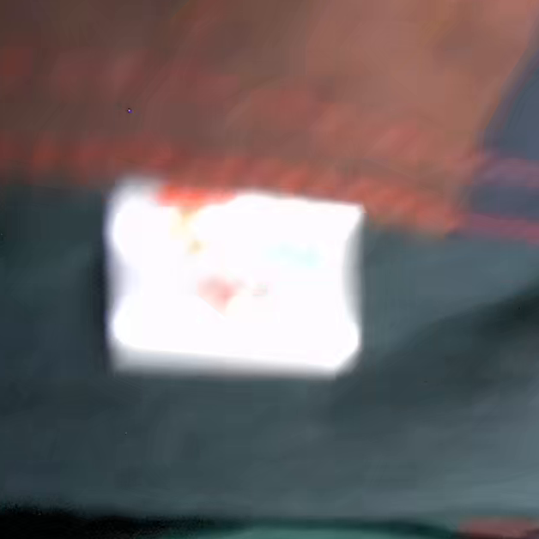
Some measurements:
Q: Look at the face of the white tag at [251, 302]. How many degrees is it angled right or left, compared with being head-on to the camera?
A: Right by 2°.
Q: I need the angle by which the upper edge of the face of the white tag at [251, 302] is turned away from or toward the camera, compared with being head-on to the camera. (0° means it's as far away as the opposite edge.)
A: Toward by 8°.
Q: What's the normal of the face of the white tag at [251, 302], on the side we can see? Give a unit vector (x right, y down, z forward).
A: (0.06, 0.08, -0.99)
